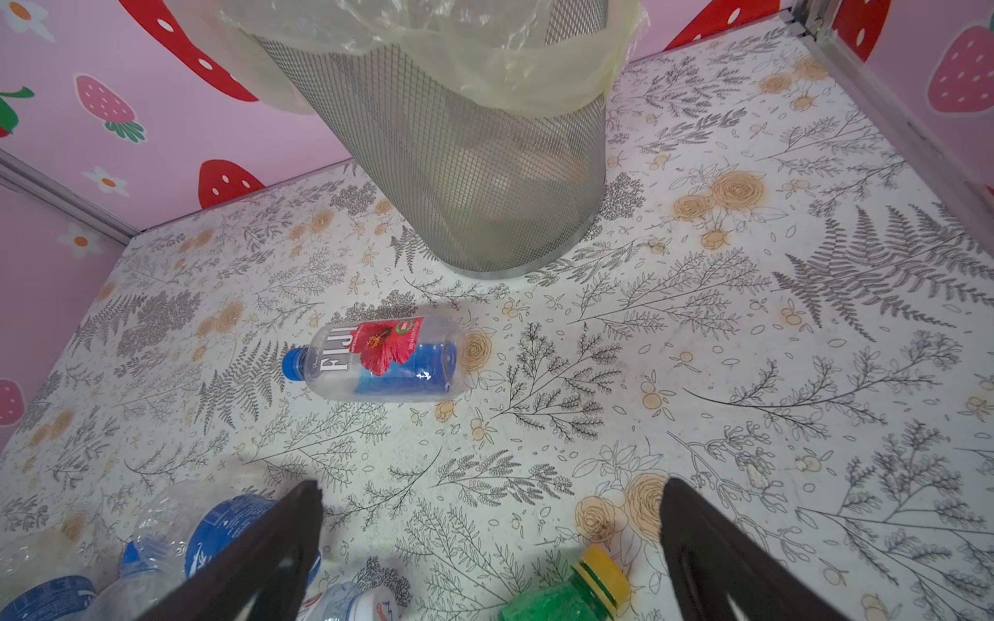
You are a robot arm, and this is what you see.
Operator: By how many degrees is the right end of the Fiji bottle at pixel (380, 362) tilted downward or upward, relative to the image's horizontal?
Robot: upward by 3 deg
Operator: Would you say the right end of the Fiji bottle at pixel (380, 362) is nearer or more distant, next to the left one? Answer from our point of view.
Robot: nearer
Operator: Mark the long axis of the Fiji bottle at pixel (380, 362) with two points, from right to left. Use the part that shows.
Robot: (464, 358) and (282, 368)
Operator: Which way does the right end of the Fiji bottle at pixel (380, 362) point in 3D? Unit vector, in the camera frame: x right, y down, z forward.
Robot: [0.97, -0.08, -0.24]
